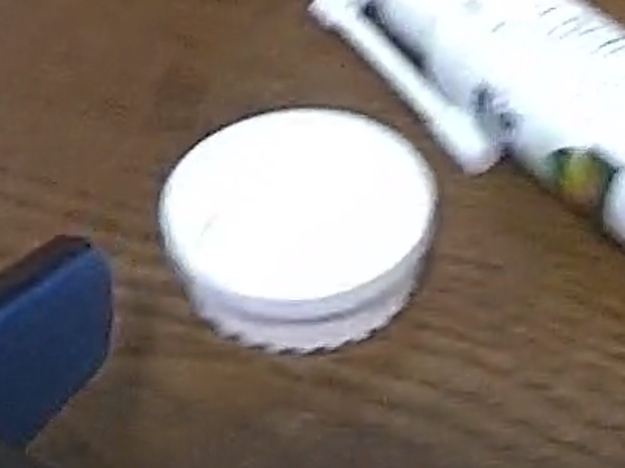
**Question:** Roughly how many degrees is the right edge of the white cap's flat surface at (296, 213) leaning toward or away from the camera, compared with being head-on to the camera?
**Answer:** toward the camera by 4 deg

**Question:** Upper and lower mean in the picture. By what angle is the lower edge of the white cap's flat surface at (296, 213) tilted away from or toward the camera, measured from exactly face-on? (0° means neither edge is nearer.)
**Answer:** toward the camera by 42 deg

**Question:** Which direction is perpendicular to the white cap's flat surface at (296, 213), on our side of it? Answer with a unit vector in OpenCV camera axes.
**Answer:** x=-0.04, y=-0.66, z=-0.75

